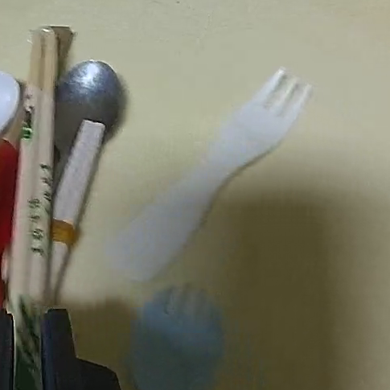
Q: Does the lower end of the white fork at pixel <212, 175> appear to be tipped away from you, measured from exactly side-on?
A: Nope
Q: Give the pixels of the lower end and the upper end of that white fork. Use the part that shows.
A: <118, 270> and <301, 77>
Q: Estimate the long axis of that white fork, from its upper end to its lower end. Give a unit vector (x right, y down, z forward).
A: (-0.62, 0.63, -0.46)
